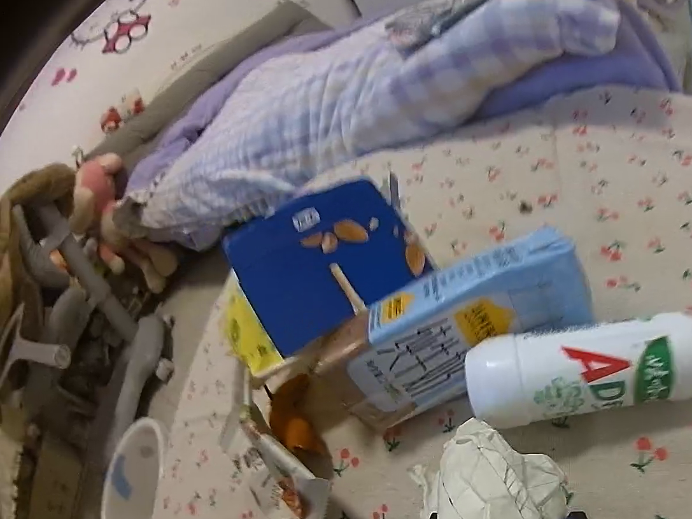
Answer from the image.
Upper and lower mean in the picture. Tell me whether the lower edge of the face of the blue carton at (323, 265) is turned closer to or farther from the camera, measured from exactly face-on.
closer to the camera
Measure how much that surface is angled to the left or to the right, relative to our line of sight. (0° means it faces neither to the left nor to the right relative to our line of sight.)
5 degrees to the right
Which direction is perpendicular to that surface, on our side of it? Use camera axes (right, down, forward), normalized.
[0.14, -0.42, -0.90]
